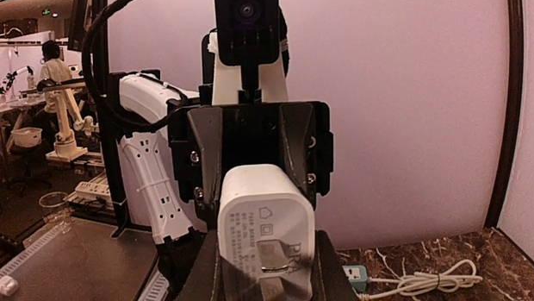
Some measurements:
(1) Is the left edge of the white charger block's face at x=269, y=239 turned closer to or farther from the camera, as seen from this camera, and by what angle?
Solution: 6° closer to the camera
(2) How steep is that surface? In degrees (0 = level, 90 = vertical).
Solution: 75°
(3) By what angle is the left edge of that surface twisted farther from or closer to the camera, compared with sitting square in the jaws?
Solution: 5° closer to the camera
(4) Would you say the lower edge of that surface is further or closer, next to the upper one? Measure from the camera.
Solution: further
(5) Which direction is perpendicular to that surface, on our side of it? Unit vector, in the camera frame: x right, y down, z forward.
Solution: [0.08, 0.08, -0.99]
